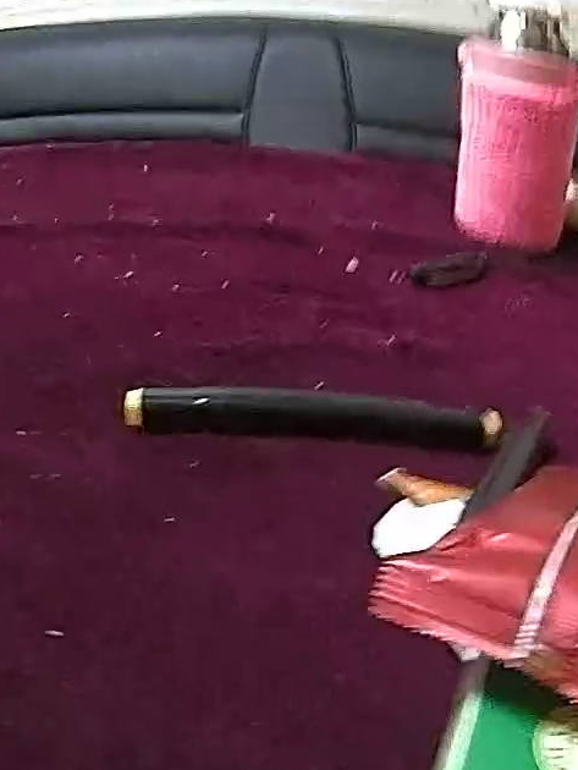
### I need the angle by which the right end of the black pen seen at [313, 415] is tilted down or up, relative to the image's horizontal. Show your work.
Ends: right [504, 435]; left [121, 409]
Result: Down by 4 degrees.

